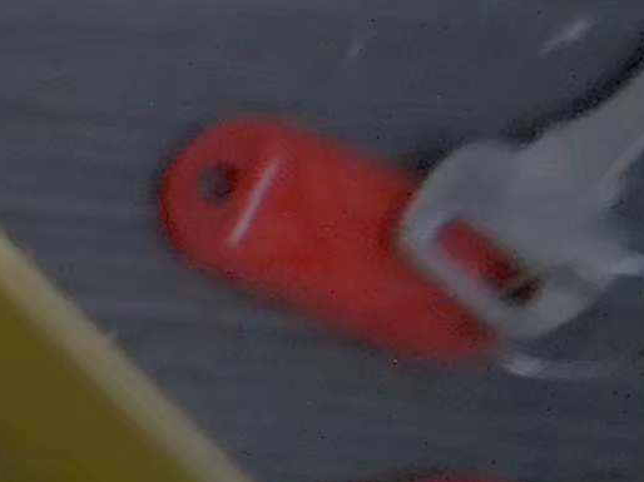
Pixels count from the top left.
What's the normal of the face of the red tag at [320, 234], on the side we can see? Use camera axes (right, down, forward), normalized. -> x=0.59, y=-0.03, z=-0.80
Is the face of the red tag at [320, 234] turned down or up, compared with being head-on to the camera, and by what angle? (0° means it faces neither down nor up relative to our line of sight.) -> up by 3 degrees
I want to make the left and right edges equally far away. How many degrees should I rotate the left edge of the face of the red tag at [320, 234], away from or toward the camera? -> turn it away from the camera by 36 degrees
